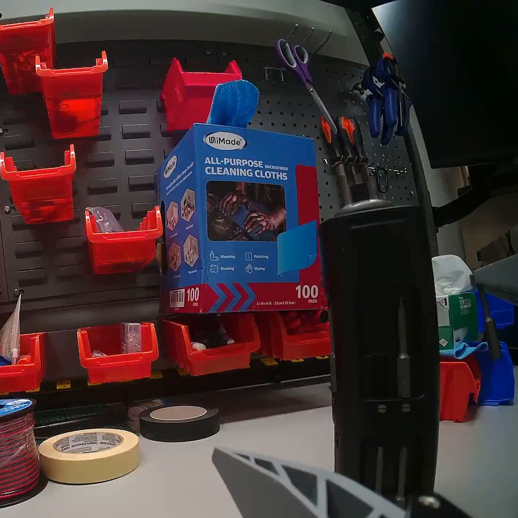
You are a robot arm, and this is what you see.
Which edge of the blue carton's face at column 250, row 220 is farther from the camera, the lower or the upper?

upper

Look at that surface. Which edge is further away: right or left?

right

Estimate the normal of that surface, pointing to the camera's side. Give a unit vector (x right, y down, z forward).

(0.54, -0.12, -0.84)

